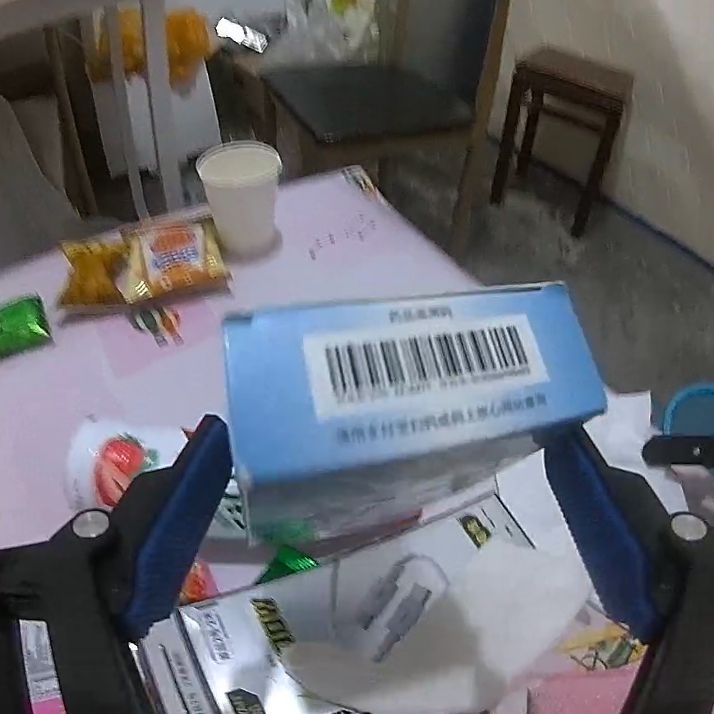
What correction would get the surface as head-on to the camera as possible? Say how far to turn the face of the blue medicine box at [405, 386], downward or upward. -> turn it 18 degrees down
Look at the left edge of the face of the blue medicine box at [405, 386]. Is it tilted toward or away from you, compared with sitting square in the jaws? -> toward
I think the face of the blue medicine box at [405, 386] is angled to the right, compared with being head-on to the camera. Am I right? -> yes
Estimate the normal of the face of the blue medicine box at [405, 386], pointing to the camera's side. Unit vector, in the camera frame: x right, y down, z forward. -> x=0.21, y=-0.35, z=-0.91
